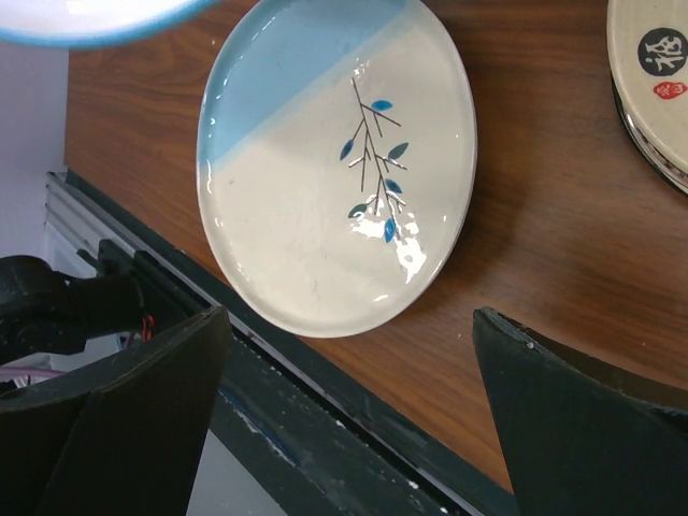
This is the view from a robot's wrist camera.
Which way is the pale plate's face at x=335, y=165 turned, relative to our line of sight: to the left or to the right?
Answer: Left.
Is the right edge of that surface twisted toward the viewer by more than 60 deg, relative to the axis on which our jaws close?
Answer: No.
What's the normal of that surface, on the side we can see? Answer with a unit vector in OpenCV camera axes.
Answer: [-0.60, 0.10, -0.79]
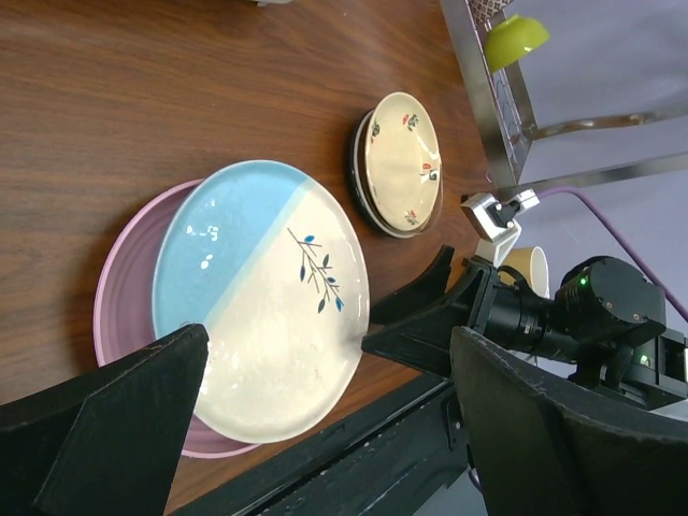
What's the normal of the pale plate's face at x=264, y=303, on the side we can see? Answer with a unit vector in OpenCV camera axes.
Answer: [0.77, -0.08, -0.63]
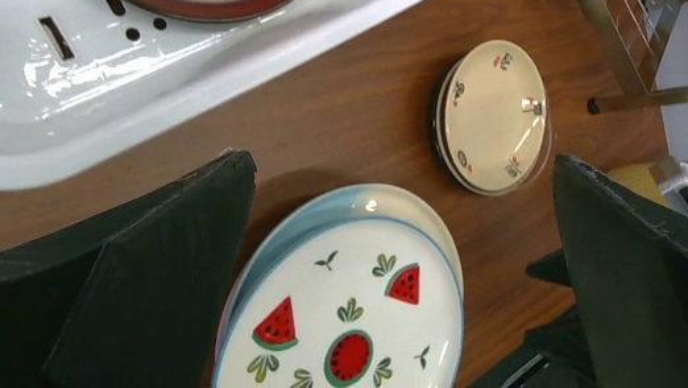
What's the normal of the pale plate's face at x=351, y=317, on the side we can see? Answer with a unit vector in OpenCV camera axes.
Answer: [0.47, 0.17, -0.87]
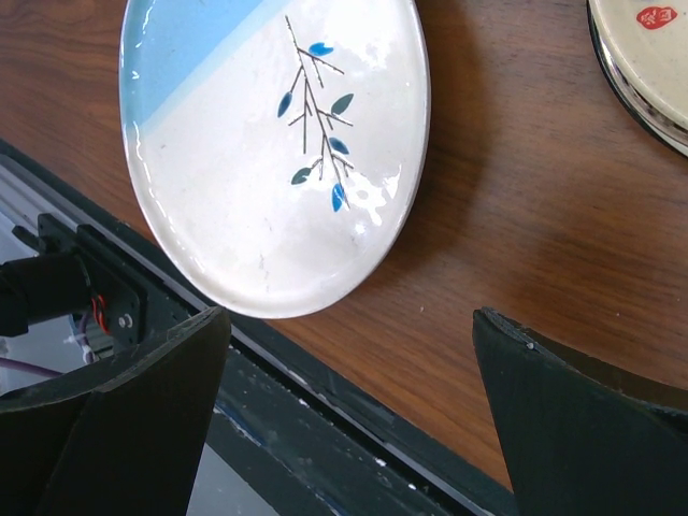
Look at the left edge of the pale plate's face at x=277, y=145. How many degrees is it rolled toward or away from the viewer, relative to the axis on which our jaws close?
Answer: Away by 32 deg.
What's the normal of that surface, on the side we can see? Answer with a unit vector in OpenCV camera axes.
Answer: [-0.55, 0.21, -0.81]
